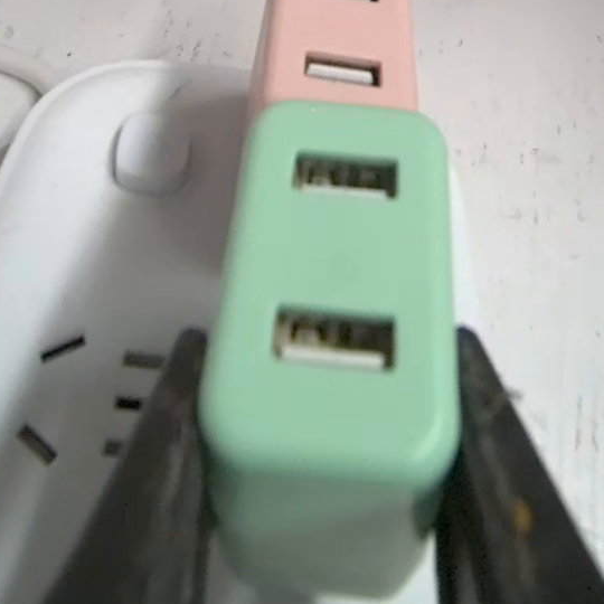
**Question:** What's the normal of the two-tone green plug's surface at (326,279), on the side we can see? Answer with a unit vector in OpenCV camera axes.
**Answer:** [0.02, -0.37, -0.93]

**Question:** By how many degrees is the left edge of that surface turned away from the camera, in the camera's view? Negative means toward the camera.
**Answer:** -3

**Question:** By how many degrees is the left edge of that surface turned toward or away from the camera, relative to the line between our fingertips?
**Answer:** 2° toward

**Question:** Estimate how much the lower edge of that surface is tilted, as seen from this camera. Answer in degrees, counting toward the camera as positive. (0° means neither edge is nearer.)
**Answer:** 23

